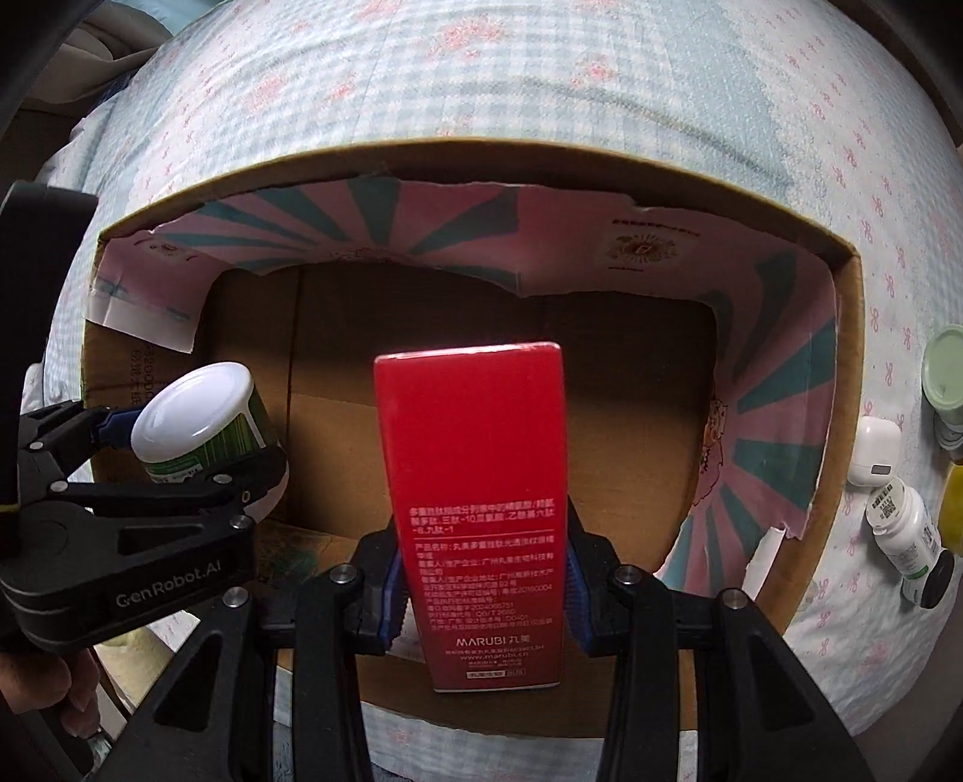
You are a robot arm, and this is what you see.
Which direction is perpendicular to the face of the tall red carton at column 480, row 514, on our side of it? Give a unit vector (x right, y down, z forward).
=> x=0.00, y=0.08, z=-1.00
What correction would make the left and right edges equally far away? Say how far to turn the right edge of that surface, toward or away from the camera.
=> 0 degrees.
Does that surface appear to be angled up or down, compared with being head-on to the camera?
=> Down.
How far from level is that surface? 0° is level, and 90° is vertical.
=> 10 degrees.
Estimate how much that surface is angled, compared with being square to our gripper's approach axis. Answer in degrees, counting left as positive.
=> 0
